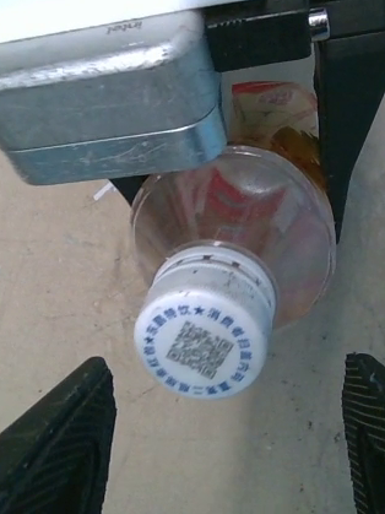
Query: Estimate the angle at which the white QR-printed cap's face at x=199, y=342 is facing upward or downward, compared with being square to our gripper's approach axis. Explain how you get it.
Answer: Normal (right, down, forward): x=-0.21, y=0.46, z=-0.86
Fingers: x=0.07, y=-0.54, z=0.84
Result: Up by 5 deg.
